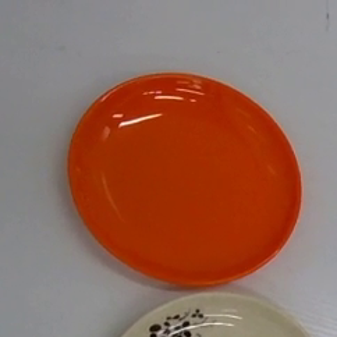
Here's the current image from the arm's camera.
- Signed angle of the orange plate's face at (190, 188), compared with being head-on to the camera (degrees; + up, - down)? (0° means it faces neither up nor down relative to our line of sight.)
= 20
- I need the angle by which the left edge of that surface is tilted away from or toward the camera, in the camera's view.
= 4° toward
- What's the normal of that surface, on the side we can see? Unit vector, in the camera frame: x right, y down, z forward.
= (0.03, -0.38, -0.93)
